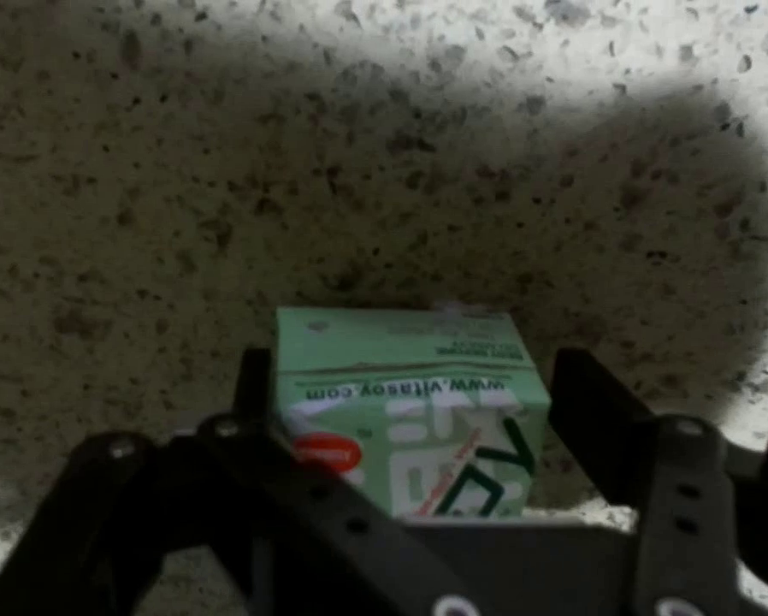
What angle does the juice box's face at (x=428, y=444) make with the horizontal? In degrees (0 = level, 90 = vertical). 8 degrees
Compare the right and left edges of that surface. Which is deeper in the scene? right
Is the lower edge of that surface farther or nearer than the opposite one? farther
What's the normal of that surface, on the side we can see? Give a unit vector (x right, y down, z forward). (0.21, 0.37, -0.90)
